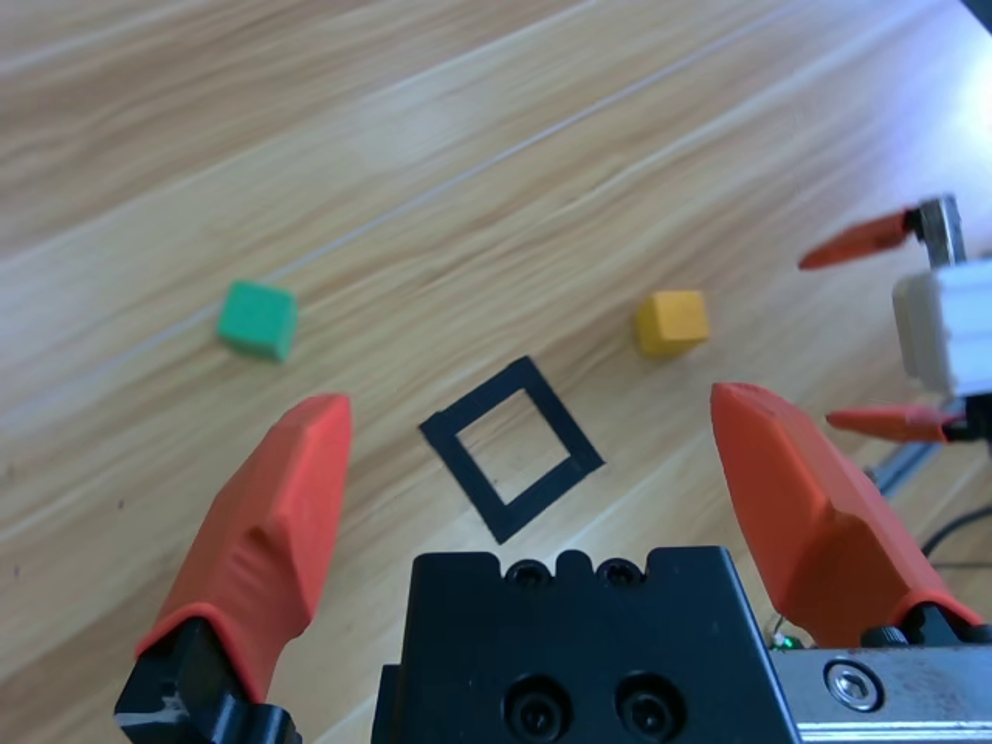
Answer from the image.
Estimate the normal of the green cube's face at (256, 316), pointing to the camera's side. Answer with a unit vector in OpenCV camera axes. (0.19, -0.28, -0.94)
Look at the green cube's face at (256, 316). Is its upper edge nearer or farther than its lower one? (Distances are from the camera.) Farther
